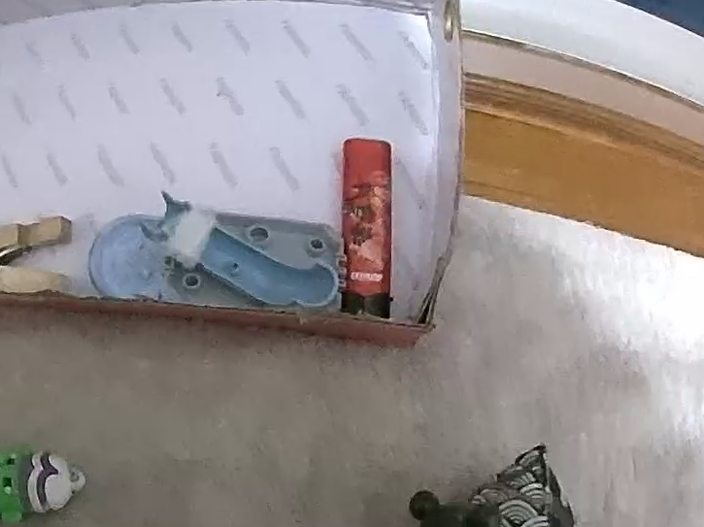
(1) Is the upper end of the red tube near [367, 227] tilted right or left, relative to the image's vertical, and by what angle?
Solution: 1 degree left
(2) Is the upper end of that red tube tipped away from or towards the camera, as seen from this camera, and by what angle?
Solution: 16 degrees away
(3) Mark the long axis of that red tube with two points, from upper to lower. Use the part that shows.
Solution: [365, 138] and [367, 316]
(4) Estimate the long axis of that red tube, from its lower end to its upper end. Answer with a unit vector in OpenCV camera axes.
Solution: [0.02, -0.98, 0.22]
